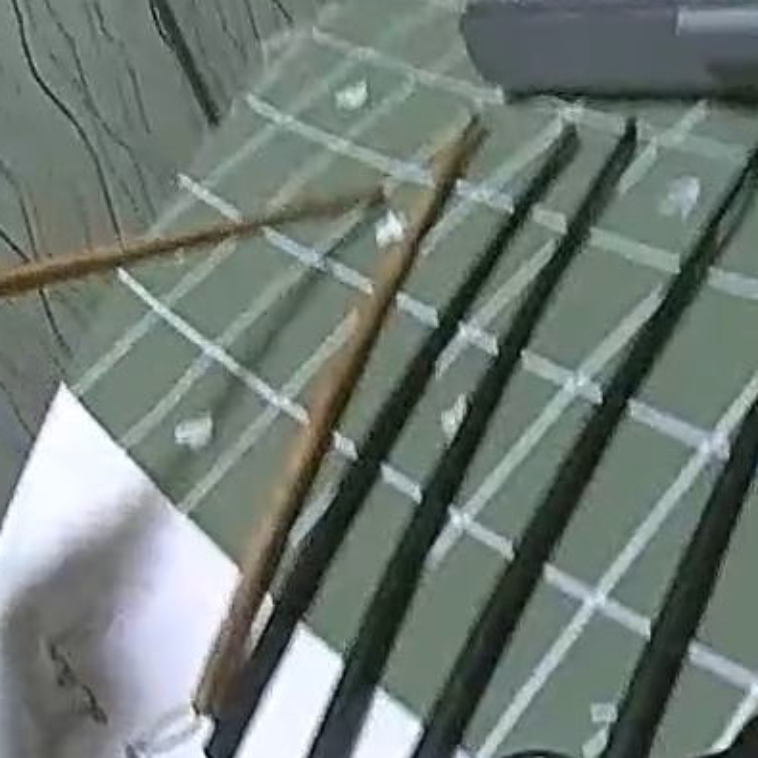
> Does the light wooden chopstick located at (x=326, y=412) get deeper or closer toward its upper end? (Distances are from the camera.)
Deeper.
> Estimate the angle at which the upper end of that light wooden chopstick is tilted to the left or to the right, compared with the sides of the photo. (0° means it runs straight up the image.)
Right by 25°.
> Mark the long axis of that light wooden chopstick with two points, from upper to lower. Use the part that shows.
(x=478, y=119) and (x=205, y=716)
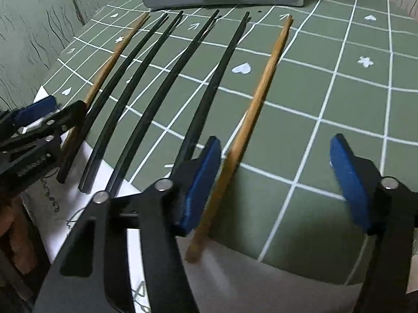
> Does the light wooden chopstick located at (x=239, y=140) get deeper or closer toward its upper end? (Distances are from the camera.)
Deeper.
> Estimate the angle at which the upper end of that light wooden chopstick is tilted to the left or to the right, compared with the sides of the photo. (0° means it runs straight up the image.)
Right by 23°.
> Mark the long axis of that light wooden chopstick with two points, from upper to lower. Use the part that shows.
(x=292, y=17) and (x=190, y=262)
